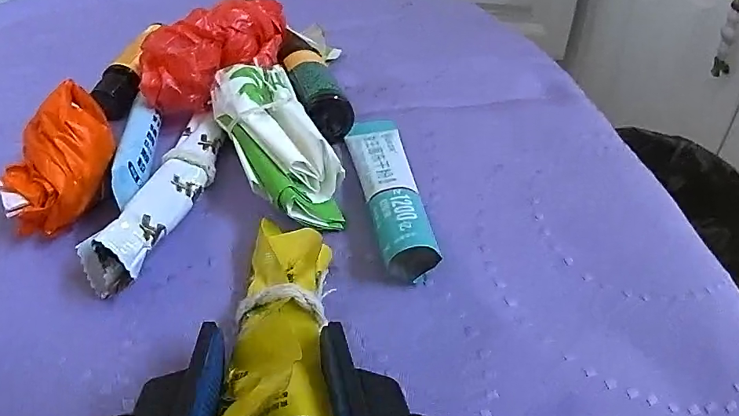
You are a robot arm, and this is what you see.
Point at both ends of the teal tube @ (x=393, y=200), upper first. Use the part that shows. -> (x=365, y=121) and (x=419, y=279)
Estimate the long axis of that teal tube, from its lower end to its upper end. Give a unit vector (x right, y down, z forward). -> [-0.16, -0.59, 0.79]
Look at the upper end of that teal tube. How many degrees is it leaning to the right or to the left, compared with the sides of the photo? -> 19° left
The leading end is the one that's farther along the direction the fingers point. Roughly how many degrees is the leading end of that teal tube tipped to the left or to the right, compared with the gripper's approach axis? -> 0°
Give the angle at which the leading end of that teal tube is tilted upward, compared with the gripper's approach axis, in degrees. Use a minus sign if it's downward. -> 23
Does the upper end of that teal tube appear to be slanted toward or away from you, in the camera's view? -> away
